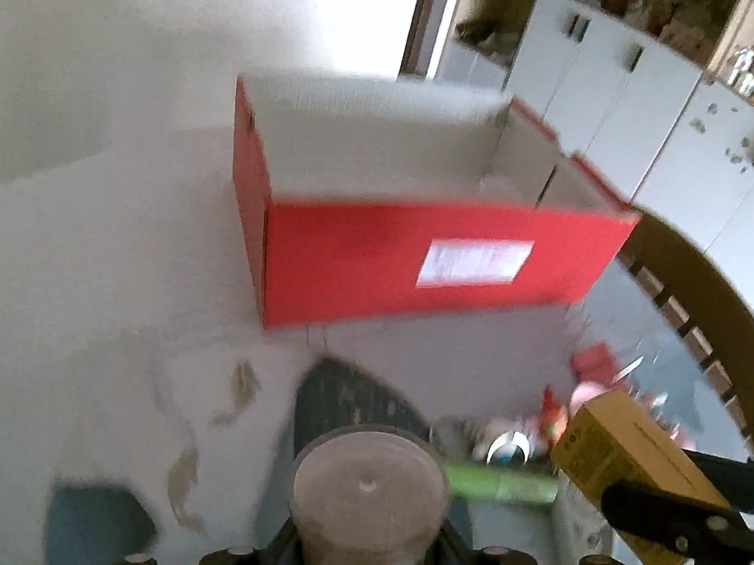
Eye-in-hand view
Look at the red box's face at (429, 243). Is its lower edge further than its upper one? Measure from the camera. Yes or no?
yes
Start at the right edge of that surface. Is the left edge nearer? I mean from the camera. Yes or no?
yes
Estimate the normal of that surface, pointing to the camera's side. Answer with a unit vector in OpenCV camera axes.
[0.28, 0.74, -0.61]
